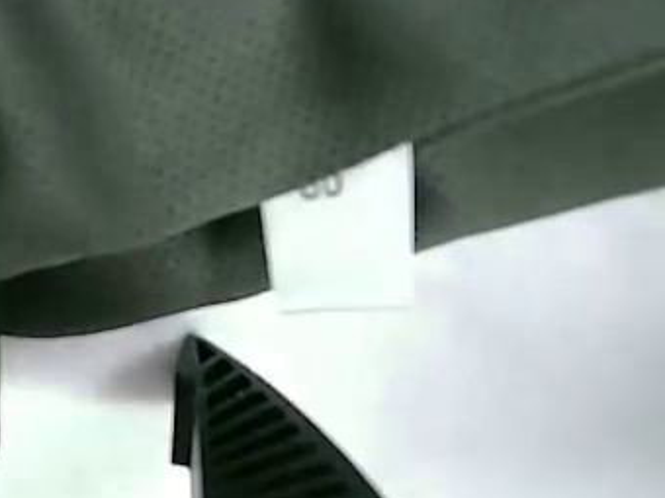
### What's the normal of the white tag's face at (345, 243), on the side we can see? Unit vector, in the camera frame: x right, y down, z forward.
[0.27, 0.40, -0.88]

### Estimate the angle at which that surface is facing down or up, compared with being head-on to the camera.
Down by 24°

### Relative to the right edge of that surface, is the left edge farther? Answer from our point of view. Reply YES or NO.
NO

